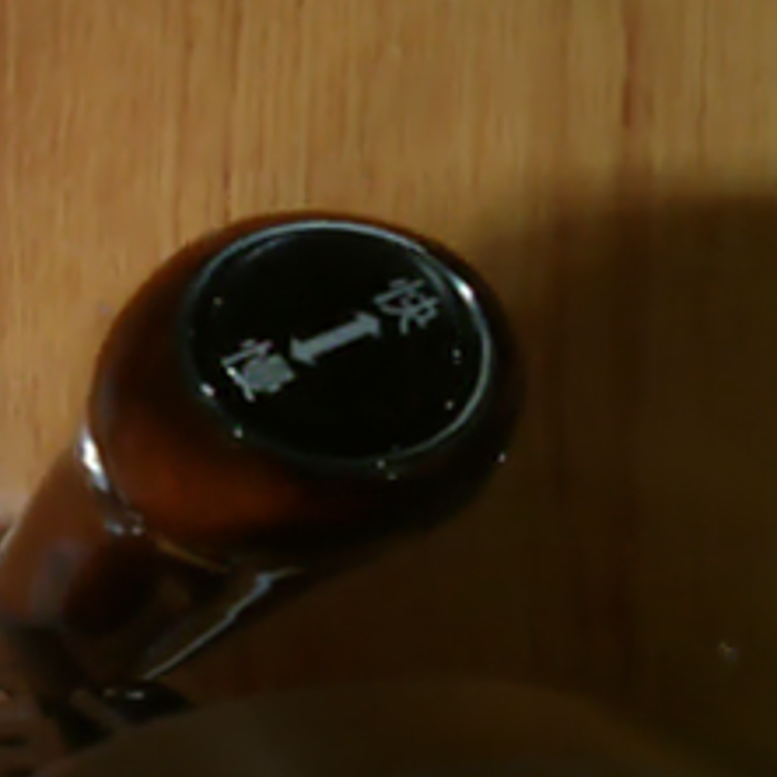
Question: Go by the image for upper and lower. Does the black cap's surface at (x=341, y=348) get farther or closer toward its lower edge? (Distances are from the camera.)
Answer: Closer.

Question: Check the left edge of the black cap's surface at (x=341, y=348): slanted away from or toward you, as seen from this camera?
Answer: Toward.

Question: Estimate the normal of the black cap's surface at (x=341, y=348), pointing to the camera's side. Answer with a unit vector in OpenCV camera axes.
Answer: (0.38, -0.48, -0.79)

